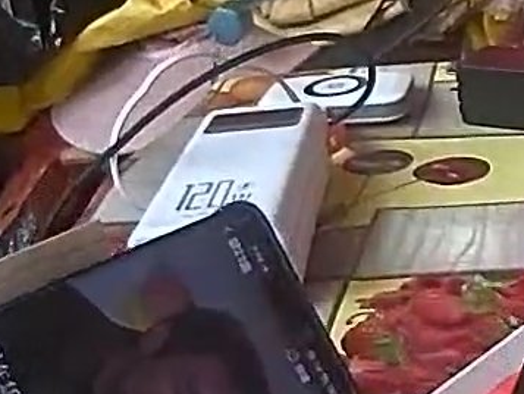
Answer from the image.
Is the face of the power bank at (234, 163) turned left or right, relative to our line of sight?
Left.

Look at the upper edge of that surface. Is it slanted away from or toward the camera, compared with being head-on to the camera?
Away from the camera.

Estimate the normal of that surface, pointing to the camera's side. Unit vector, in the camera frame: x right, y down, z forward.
(-0.18, -0.91, -0.38)

